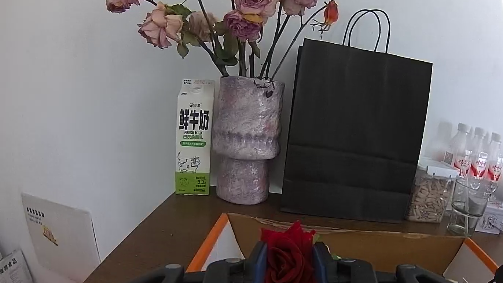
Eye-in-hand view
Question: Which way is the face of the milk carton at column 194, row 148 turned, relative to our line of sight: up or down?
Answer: down

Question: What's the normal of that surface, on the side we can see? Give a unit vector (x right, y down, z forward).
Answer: (0.10, 0.16, -0.98)

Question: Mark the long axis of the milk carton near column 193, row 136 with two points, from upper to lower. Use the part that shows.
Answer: column 196, row 79 and column 193, row 194

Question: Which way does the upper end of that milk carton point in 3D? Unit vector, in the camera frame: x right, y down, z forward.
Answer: (0.06, -0.99, -0.15)

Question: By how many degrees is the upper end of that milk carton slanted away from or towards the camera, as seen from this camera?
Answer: 8° towards

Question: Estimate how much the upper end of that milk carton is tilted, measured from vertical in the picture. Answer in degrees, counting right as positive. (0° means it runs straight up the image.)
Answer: 2

